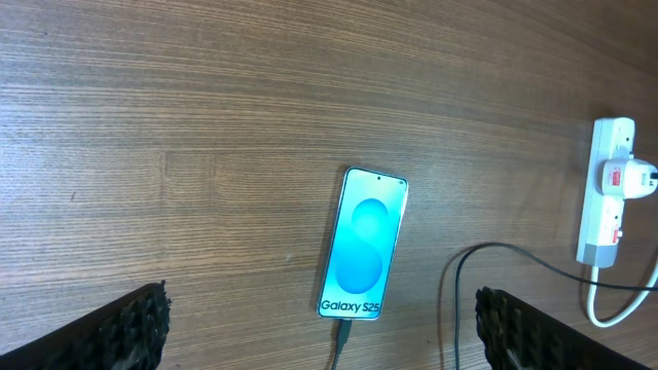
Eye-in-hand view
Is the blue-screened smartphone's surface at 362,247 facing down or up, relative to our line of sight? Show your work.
Normal (right, down, forward): x=0.34, y=0.08, z=-0.94
Result: Down
